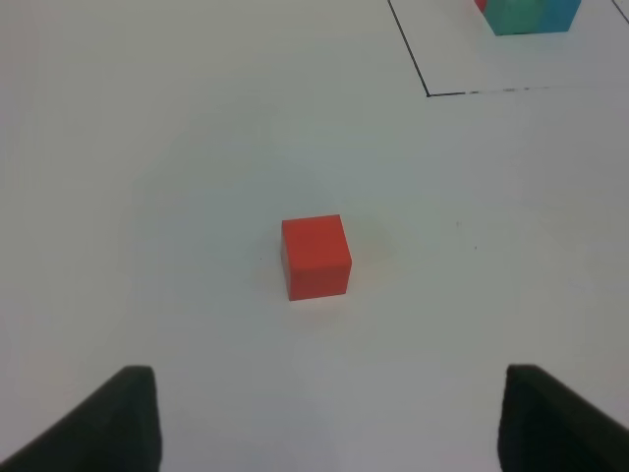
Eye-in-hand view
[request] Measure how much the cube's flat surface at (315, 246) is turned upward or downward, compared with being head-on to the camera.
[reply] Up by 33 degrees.
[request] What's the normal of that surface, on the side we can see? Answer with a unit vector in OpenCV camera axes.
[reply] [0.01, -0.55, -0.83]
